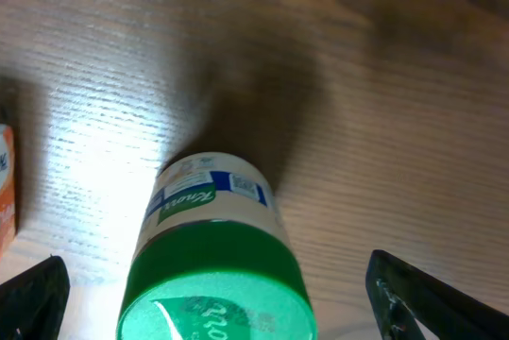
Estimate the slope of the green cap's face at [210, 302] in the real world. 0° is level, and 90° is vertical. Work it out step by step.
Normal (right, down, forward): x=0.18, y=0.32, z=-0.93
Up: x=0.14, y=0.46, z=-0.87
Result: 9 deg
